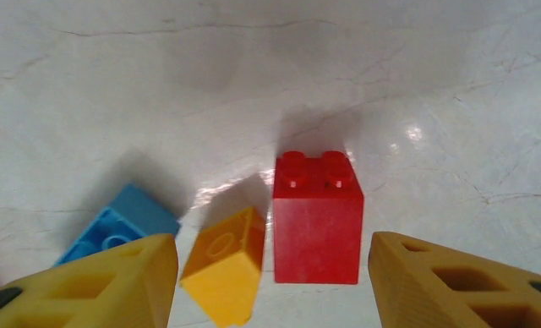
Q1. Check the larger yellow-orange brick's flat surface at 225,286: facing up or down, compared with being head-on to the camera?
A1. down

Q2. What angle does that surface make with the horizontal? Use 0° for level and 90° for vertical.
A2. 1°

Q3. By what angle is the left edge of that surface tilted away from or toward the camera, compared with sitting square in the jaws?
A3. 4° away

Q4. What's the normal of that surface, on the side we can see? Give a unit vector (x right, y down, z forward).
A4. x=-0.06, y=0.43, z=-0.90

